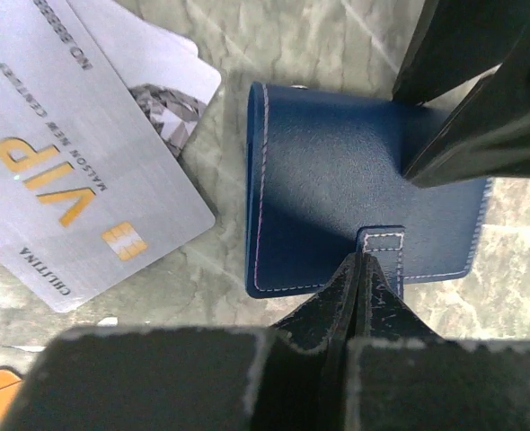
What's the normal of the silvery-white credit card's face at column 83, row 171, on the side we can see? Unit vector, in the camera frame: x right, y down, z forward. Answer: [0.24, 0.28, -0.93]
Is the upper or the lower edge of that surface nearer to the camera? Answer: Upper.
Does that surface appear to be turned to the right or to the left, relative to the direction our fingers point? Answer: Right.
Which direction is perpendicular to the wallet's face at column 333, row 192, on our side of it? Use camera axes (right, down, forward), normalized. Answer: [0.21, 0.31, -0.93]
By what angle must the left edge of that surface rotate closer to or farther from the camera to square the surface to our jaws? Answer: Turn it 28° farther from the camera.
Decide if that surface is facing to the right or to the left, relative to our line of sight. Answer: Right.
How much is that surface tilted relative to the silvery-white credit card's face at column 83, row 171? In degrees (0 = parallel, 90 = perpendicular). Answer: 2°.
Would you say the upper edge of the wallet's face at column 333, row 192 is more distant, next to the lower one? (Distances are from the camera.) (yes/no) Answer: No.
